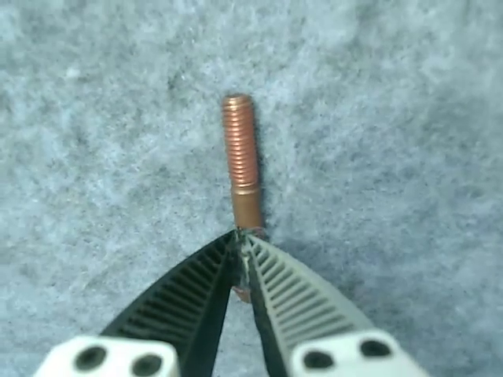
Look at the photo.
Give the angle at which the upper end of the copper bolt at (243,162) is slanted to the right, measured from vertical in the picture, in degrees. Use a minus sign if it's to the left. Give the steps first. Ends: upper (235,94); lower (249,228)
Result: -6
